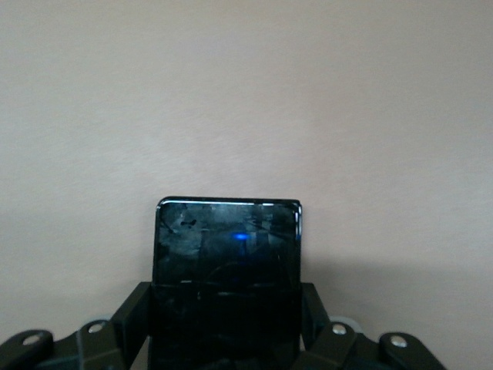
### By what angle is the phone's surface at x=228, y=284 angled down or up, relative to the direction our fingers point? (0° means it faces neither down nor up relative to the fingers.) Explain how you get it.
Normal (right, down, forward): x=0.00, y=-0.08, z=-1.00
Fingers: x=0.00, y=-0.11, z=0.99
Result: Up by 11 degrees.

